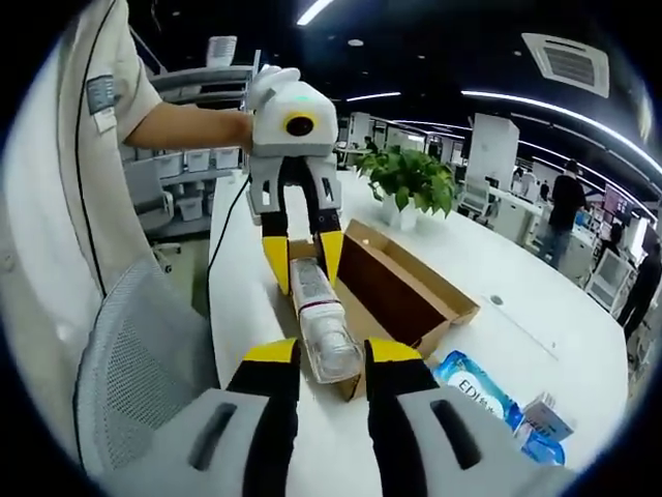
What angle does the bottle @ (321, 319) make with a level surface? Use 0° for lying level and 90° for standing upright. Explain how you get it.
Ends: upper (301, 258); lower (343, 380)
Axis, lower to upper (right, down, forward): (-0.26, -0.41, 0.87)
Up: (0.08, -0.88, -0.47)
Result: 4 degrees
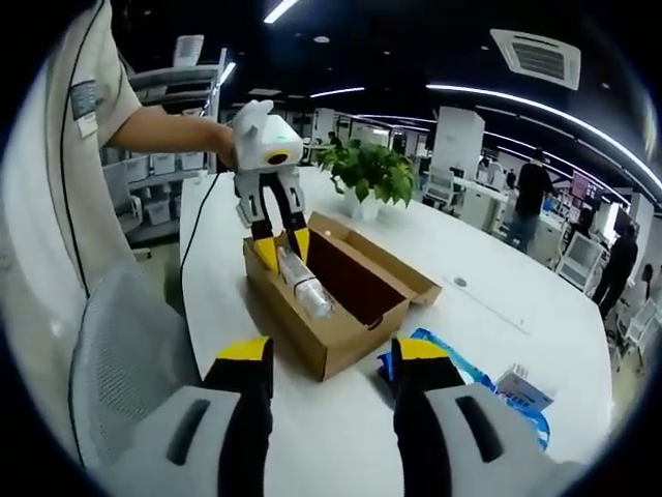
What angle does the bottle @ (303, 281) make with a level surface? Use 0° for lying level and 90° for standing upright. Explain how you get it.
Ends: upper (279, 247); lower (327, 316)
Axis, lower to upper (right, down, forward): (-0.51, -0.50, 0.70)
Up: (0.10, -0.87, -0.48)
Result: 3 degrees
